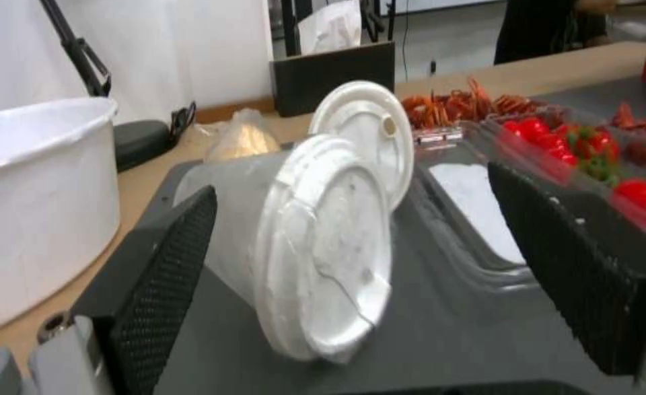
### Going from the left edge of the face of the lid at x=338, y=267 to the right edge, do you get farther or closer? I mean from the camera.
Farther

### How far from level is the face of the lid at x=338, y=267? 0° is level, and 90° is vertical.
84°

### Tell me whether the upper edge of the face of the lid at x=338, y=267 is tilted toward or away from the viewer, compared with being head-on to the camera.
Toward

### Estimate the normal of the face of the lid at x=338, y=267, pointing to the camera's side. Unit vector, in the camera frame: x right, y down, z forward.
(0.67, 0.12, -0.73)

